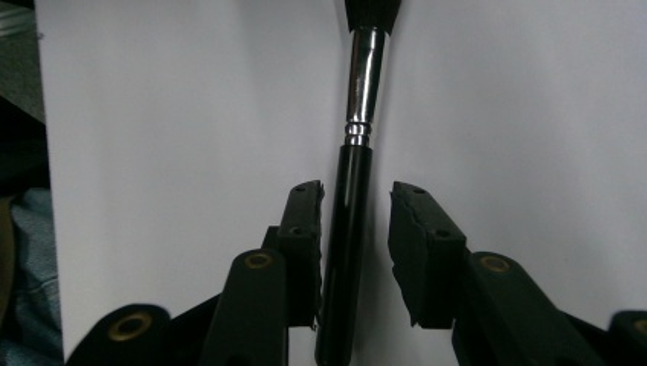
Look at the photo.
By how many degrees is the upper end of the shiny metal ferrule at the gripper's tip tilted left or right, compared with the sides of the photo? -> 6° right
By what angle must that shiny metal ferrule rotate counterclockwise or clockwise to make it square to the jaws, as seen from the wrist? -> Turn it 7° counterclockwise
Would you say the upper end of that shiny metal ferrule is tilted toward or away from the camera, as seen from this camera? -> Away
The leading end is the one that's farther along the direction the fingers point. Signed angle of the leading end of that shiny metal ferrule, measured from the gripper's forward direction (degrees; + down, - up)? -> -64
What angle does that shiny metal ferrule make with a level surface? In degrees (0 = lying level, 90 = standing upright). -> 4°
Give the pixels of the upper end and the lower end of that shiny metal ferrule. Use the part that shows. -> 369,27 and 357,145
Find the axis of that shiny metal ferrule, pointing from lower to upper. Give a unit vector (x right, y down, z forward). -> x=0.12, y=-0.98, z=0.14
